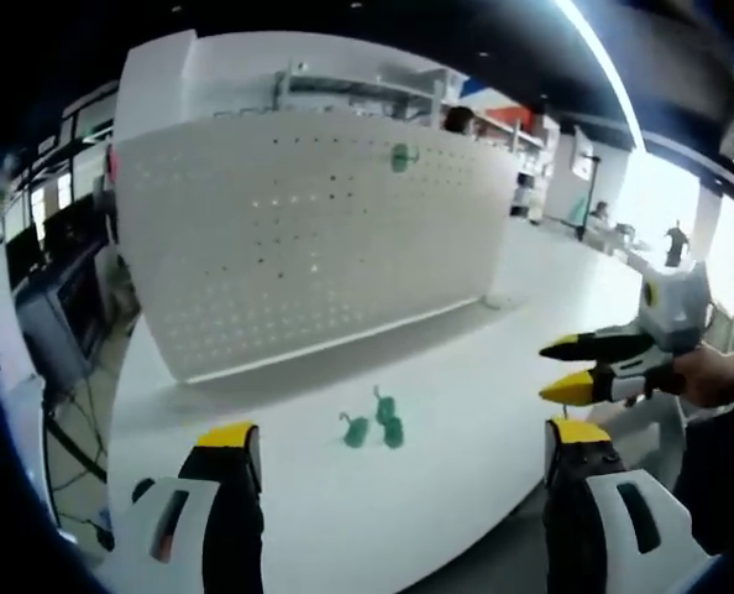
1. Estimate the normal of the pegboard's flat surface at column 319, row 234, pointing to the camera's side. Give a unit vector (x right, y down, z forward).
x=0.46, y=0.47, z=-0.75
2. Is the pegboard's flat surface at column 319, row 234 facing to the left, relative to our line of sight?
No.
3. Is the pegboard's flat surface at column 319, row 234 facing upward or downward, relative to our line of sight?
Down.
